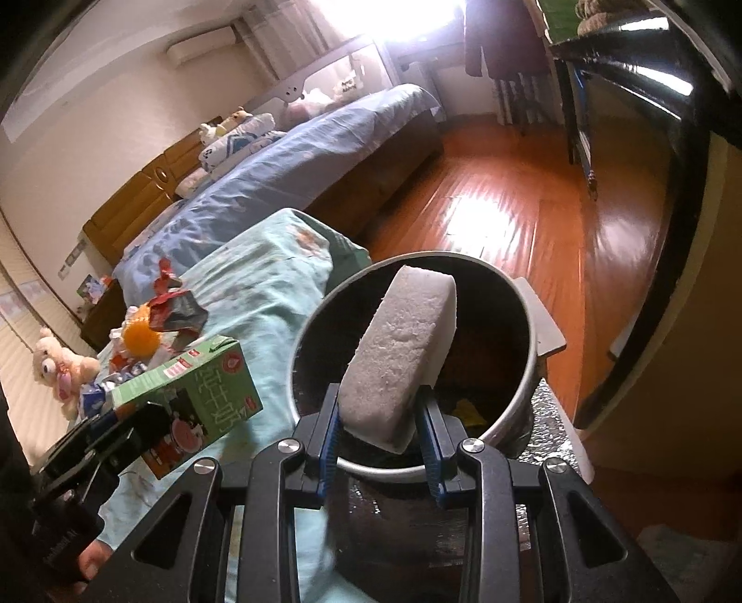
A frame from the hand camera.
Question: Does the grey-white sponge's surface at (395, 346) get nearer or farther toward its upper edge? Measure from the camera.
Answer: Farther.

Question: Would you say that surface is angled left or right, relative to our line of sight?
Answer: Left.

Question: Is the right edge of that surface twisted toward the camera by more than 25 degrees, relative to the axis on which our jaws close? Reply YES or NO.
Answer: NO

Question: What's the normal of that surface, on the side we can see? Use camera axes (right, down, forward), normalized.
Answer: [-0.25, -0.62, -0.74]

